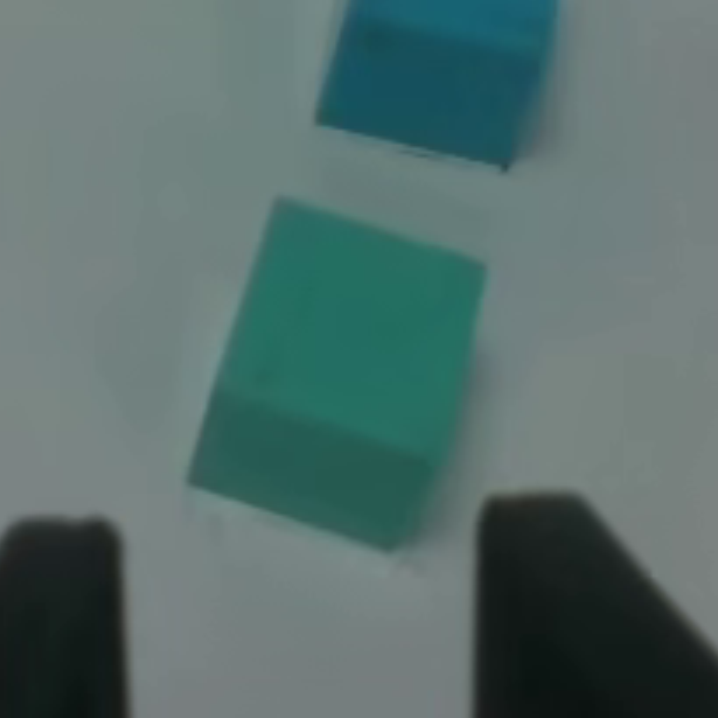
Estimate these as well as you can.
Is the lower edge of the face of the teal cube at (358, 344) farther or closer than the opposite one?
closer

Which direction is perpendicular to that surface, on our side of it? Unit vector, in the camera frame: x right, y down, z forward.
x=0.17, y=-0.45, z=-0.88

